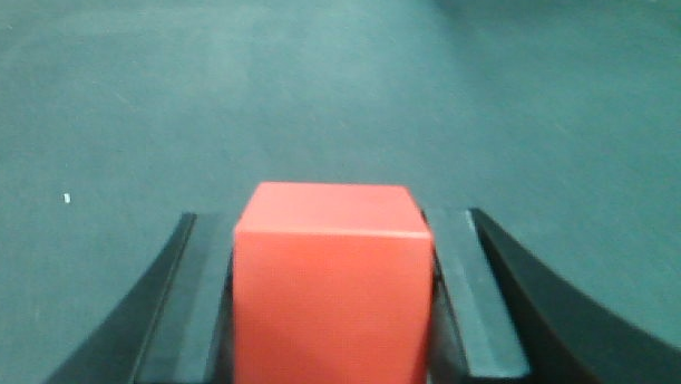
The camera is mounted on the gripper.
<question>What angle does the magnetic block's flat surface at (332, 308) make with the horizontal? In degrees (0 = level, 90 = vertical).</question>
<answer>65 degrees</answer>
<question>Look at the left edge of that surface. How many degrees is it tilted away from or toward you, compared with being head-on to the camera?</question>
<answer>1 degree away</answer>
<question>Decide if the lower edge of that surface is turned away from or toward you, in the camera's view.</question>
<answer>Away</answer>
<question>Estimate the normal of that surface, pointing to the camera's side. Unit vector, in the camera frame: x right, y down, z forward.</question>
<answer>x=0.00, y=0.33, z=-0.94</answer>
